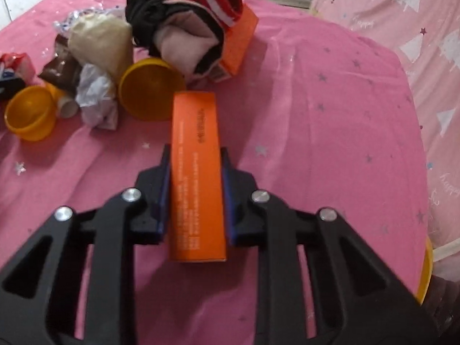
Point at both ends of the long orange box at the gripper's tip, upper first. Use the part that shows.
x=194, y=91 and x=198, y=262

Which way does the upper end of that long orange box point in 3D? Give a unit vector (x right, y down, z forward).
(-0.10, -0.93, 0.36)

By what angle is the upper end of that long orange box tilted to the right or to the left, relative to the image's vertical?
1 degree left

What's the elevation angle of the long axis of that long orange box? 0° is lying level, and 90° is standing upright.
1 degree

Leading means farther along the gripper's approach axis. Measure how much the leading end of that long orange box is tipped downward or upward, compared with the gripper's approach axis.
35 degrees up

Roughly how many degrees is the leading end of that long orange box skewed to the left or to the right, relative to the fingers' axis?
1 degree left

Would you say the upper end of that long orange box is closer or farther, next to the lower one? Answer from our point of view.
farther

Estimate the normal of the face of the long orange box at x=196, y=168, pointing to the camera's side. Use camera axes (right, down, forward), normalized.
(0.13, -0.37, -0.92)

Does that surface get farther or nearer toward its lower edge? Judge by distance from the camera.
nearer

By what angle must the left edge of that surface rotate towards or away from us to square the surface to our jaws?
0 degrees

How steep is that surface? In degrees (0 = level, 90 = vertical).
2 degrees

